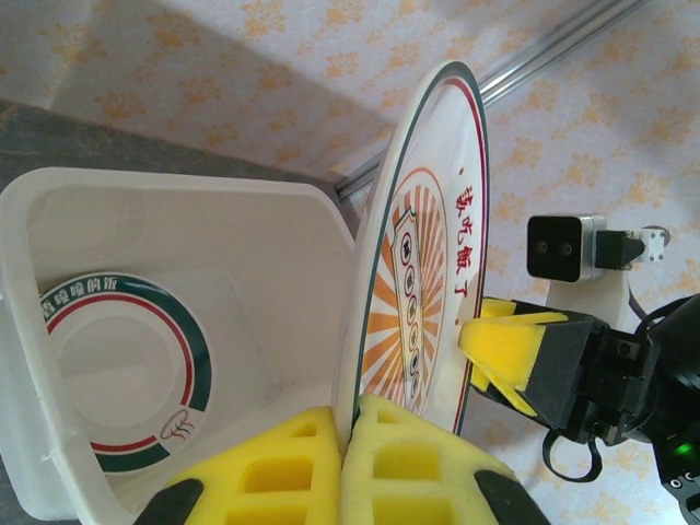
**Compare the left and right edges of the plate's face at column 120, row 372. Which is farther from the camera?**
right

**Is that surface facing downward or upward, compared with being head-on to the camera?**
up

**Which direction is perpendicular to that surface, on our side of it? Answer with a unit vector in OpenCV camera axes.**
(0.75, -0.43, -0.51)

